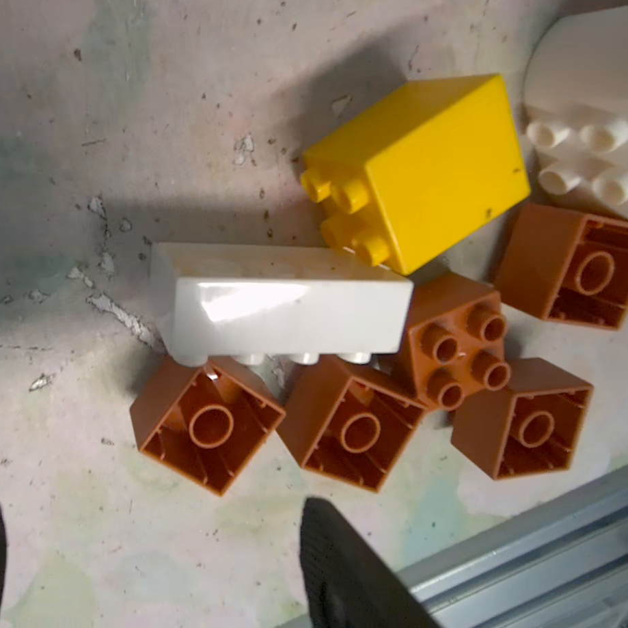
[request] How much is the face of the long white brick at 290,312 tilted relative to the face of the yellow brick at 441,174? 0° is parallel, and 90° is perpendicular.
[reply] 2 degrees.
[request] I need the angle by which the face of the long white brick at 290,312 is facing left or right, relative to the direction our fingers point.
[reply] 8 degrees right.
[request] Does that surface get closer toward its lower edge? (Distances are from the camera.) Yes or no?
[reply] No.
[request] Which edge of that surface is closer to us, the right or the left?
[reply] The left edge.
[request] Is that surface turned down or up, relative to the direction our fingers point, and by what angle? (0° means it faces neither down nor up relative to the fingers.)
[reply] 8 degrees up.
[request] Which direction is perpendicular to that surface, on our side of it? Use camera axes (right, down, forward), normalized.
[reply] x=0.45, y=0.43, z=-0.78
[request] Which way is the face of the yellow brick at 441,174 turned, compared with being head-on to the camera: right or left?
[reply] Right.
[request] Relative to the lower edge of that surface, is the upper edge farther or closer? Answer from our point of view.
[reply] Closer.
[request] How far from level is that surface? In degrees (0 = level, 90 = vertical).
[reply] 1 degree.
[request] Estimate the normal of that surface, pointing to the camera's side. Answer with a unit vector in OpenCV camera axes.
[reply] x=0.46, y=0.40, z=-0.80
